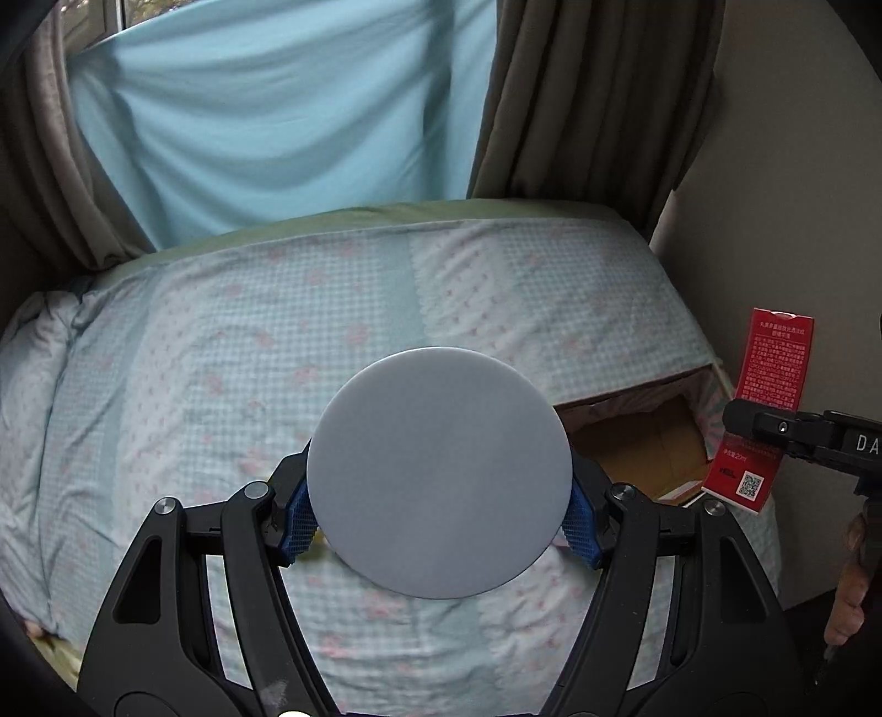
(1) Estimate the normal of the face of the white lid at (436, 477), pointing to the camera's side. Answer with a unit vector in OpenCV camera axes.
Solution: x=0.05, y=-0.22, z=-0.97
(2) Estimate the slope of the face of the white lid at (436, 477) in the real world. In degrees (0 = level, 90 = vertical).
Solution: 17 deg
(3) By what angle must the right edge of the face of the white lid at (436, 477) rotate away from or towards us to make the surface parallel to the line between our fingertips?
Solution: turn it towards us by 2 deg
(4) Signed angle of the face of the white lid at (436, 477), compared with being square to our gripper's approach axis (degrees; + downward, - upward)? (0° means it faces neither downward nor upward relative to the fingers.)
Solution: -32
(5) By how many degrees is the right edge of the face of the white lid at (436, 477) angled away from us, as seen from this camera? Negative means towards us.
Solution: 2
